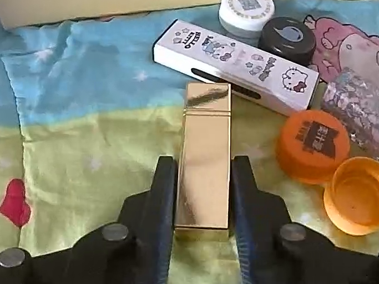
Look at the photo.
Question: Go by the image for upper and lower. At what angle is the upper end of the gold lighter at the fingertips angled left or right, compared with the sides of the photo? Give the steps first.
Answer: Ends: upper (207, 82); lower (202, 231)
Result: 2 deg right

